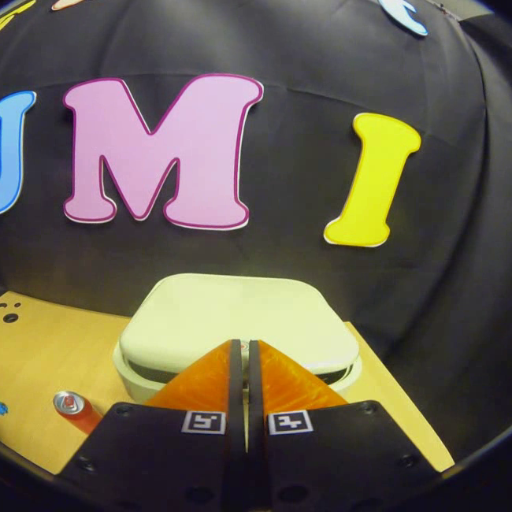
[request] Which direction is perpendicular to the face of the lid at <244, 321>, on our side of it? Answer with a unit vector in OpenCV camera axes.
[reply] [0.12, -0.96, -0.25]
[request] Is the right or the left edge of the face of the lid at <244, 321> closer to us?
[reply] Left.
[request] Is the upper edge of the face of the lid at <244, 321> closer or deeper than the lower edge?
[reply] Deeper.
